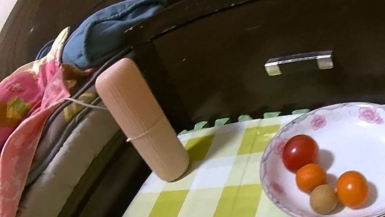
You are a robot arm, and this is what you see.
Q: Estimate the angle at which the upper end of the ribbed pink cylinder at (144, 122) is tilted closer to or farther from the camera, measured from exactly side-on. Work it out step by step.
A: Ends: upper (112, 64); lower (179, 179)
Axis, lower to upper (right, down, forward): x=-0.41, y=-0.83, z=-0.38
Result: 21 degrees closer to the camera
